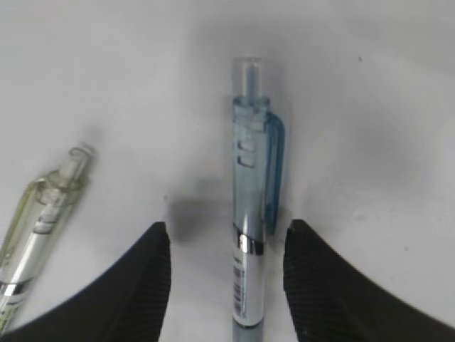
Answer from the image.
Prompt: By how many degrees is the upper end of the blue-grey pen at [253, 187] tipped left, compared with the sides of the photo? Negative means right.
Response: -2

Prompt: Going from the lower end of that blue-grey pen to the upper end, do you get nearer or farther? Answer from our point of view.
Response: nearer

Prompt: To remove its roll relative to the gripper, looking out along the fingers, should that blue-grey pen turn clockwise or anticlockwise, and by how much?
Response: 0 degrees

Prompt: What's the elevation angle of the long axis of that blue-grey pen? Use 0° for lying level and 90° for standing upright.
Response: 3 degrees

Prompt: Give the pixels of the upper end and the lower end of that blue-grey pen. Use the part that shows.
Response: [257, 58] and [249, 327]

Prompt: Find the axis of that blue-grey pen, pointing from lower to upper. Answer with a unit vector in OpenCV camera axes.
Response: (0.00, -0.92, -0.39)

